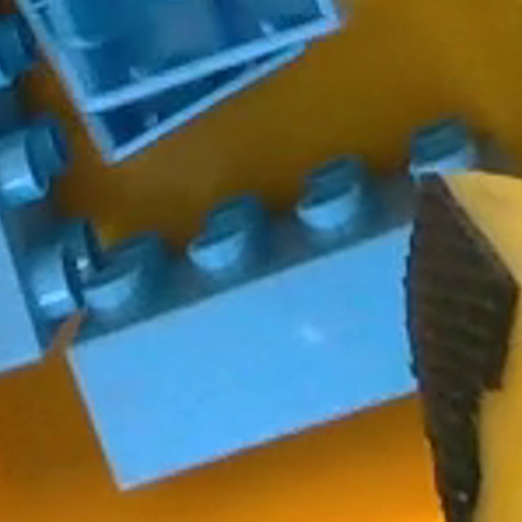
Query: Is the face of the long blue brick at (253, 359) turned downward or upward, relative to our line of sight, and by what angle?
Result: 16 deg down
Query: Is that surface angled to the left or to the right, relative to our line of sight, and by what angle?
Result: 6 deg left
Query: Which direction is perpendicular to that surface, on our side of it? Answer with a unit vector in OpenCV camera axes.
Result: [-0.10, 0.22, -0.97]
